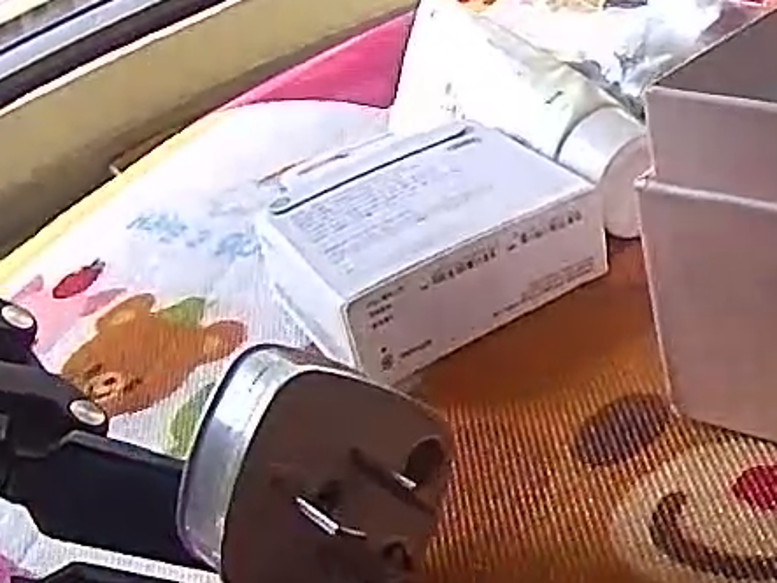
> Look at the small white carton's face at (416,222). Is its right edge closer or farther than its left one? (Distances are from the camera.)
Closer
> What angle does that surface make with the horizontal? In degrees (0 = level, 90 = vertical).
2 degrees
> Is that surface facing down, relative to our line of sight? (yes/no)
No
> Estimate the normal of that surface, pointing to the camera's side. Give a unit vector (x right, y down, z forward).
(-0.25, -0.85, -0.47)
